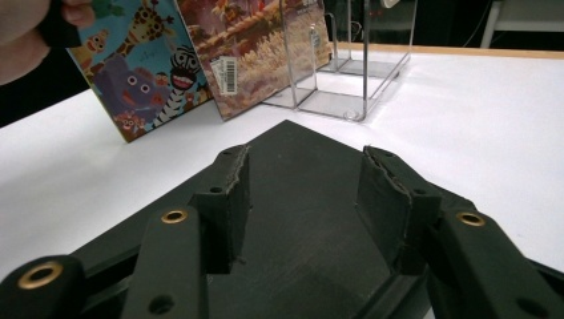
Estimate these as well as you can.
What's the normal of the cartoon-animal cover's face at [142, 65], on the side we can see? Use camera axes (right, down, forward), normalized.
[0.66, 0.32, -0.68]
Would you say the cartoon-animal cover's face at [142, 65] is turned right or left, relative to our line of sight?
Right
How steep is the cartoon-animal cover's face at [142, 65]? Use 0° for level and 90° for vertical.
86°
